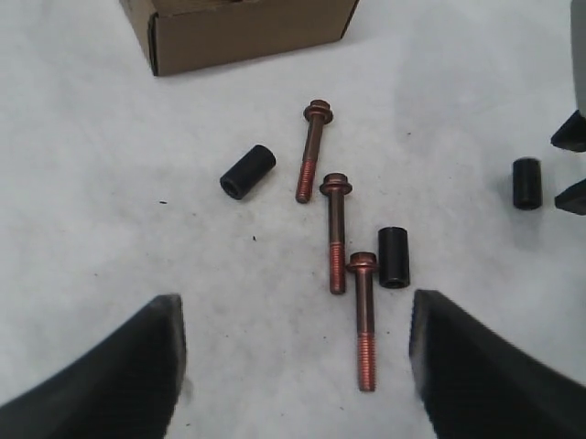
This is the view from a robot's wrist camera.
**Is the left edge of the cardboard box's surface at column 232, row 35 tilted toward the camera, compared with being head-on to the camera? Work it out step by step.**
Normal (right, down, forward): (0.42, 0.87, -0.26)
Result: Yes

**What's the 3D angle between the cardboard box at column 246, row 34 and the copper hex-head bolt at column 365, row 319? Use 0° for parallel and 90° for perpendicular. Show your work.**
Ends: left column 130, row 49; right column 358, row 20
Axis, right to left (right, down, forward): (-0.86, 0.29, -0.42)
Other ends: upper column 363, row 252; lower column 368, row 391
Other axis, lower to upper: (0.03, -0.93, 0.36)
Result: 63 deg

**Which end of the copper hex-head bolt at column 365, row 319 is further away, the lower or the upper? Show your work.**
Ends: upper column 363, row 252; lower column 368, row 391
Axis, lower to upper (right, down, forward): (0.03, -0.93, 0.36)
Result: Upper

